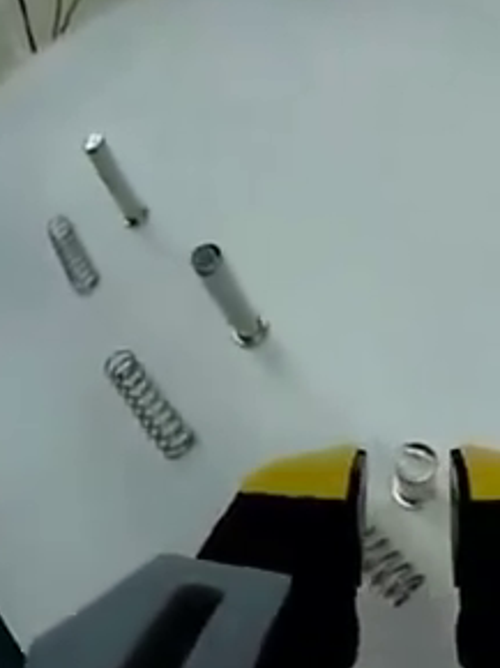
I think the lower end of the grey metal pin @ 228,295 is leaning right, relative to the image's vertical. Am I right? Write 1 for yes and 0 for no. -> 1
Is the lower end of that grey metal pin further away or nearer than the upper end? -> Further away.
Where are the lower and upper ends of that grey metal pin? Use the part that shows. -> 258,344 and 199,246
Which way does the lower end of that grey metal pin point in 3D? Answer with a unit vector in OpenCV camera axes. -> [0.29, 0.45, 0.84]
